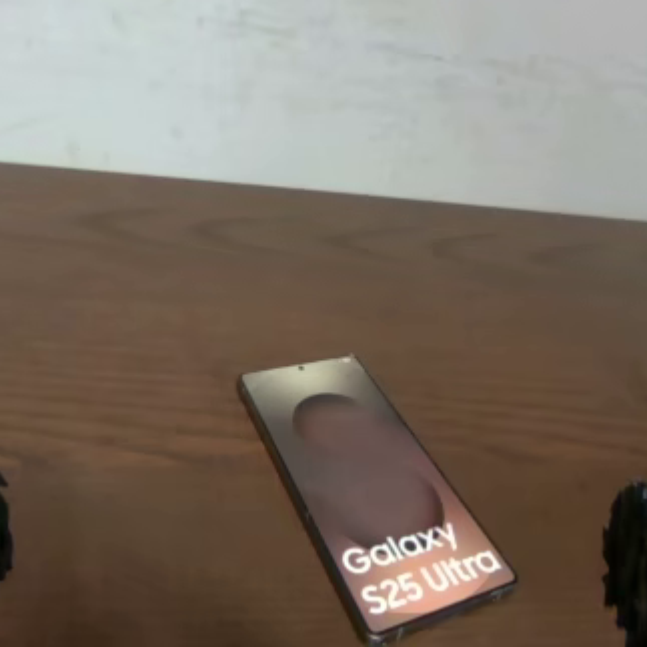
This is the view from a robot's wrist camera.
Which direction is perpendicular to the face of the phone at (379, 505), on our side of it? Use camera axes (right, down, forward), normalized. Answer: [0.17, -0.80, -0.58]
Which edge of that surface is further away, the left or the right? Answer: the right edge
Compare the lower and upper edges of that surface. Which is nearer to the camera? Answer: the lower edge
